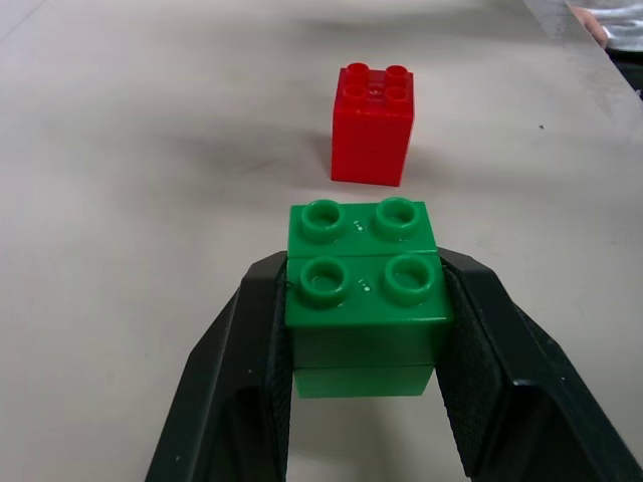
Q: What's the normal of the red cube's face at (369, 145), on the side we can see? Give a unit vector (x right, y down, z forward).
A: x=-0.11, y=0.71, z=-0.70
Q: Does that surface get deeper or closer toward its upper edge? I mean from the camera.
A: Closer
